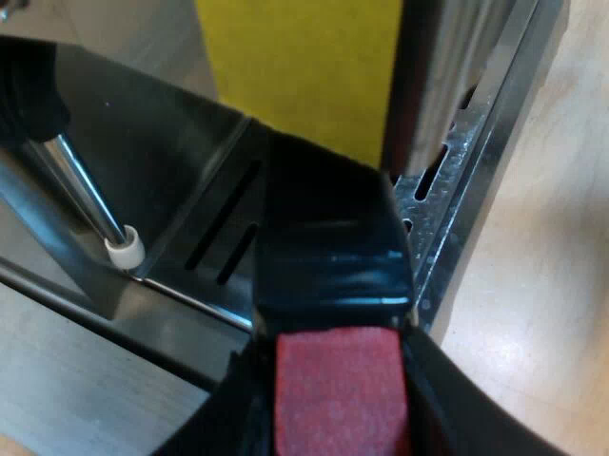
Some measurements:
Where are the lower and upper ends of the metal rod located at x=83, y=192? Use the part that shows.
x=119, y=245 and x=46, y=135
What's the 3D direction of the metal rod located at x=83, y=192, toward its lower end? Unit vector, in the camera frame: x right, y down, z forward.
(-0.02, 0.44, 0.90)
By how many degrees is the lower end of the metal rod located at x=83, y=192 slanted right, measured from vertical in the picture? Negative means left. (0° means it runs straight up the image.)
34
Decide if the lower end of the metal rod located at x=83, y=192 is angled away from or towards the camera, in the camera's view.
Away.
